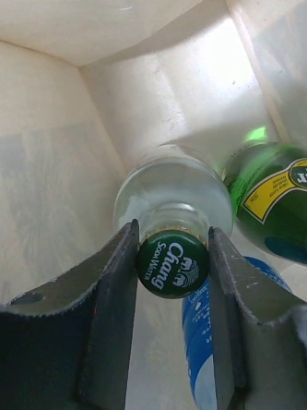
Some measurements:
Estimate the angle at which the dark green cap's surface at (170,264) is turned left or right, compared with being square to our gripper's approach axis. 2 degrees right
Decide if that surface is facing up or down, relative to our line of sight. down
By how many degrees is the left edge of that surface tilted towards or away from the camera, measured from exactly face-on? 2 degrees away
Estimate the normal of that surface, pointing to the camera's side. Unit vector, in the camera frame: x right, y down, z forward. x=-0.08, y=0.23, z=-0.97
